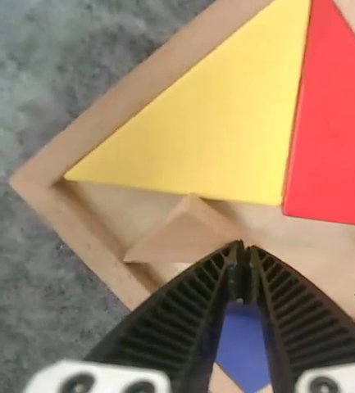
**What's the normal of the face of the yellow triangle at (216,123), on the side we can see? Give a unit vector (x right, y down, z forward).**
(-0.21, 0.22, -0.95)

